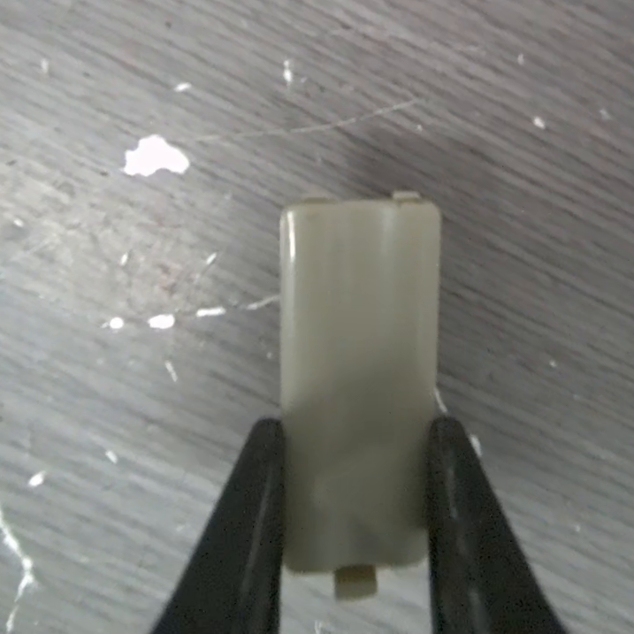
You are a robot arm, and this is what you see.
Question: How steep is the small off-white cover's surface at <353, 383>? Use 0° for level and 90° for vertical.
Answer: 8 degrees

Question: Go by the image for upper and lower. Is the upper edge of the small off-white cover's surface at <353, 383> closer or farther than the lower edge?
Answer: closer

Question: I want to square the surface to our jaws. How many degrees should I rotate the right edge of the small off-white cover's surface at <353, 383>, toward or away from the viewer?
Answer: turn it toward the viewer by 2 degrees

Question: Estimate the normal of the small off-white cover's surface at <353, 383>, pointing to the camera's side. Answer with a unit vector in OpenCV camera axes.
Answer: (-0.02, 0.30, -0.95)

